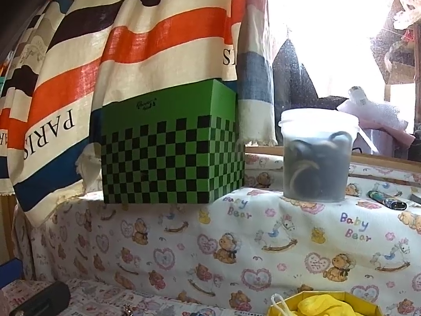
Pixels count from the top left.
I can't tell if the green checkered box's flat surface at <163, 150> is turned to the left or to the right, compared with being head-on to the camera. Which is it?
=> Left
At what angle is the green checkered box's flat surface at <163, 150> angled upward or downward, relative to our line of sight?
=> Down by 1°
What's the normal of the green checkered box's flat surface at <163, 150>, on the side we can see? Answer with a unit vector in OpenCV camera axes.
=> [-0.41, 0.04, -0.91]
